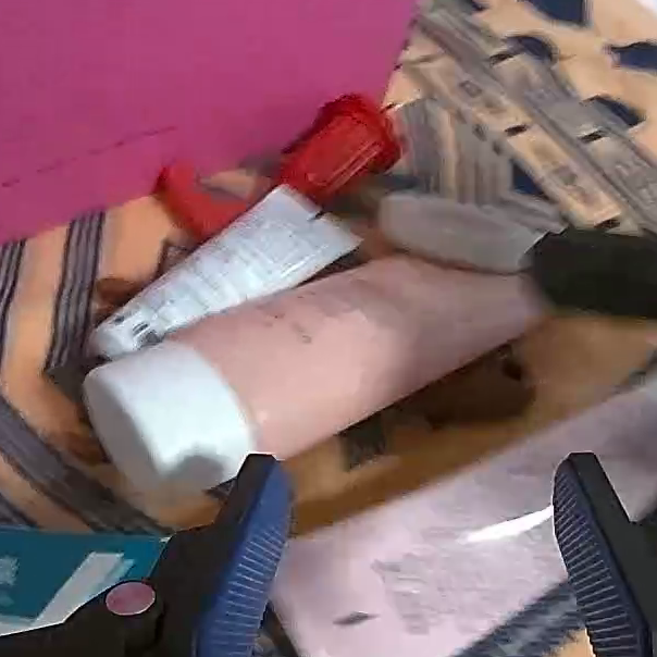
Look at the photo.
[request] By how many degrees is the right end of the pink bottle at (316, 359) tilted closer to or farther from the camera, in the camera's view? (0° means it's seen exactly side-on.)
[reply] farther by 39 degrees
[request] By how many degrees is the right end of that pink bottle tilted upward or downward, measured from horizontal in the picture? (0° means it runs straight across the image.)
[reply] up by 22 degrees
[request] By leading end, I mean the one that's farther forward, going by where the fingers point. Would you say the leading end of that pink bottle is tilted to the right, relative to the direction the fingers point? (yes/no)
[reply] yes
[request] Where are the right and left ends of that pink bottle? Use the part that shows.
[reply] (533, 273) and (100, 444)
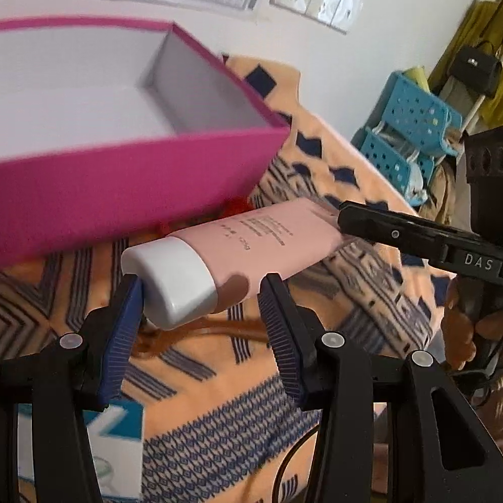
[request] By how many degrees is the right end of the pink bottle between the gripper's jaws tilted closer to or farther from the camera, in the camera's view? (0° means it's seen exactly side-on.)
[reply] farther by 47 degrees
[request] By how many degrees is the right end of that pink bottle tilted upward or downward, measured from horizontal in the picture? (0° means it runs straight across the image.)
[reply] up by 22 degrees
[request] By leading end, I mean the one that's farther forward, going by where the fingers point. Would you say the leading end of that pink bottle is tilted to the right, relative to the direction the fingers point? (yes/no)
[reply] yes
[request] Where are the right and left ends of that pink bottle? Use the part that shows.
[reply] (336, 213) and (131, 298)
